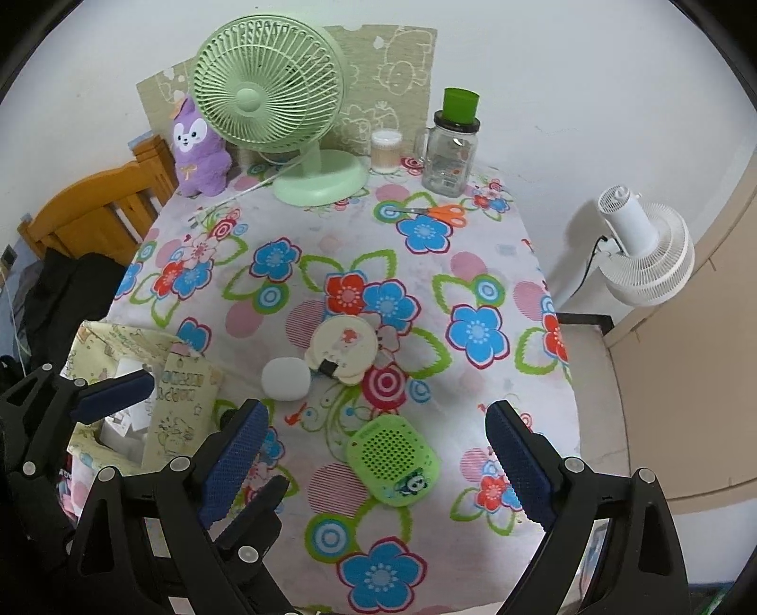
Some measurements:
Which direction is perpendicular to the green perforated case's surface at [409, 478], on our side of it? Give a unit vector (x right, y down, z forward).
[0.01, -0.52, -0.85]
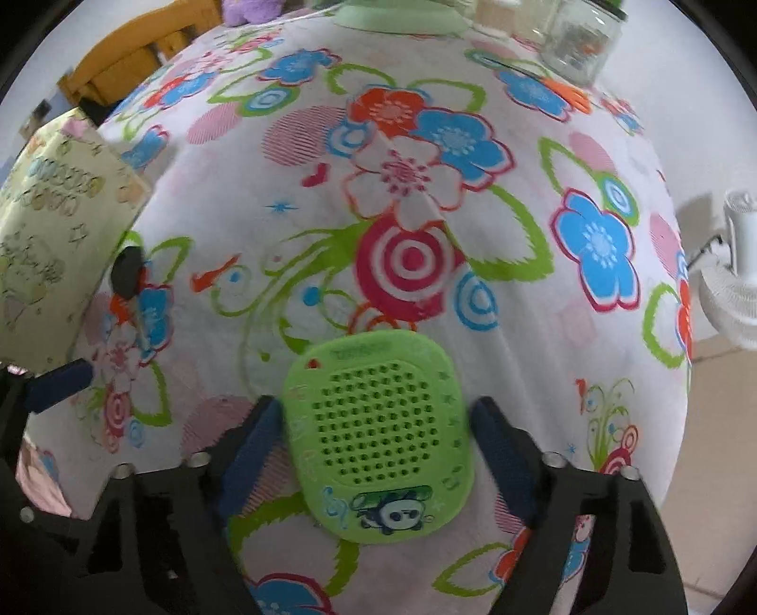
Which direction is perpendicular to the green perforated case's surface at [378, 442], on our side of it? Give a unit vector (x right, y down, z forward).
[0.01, -0.26, -0.97]
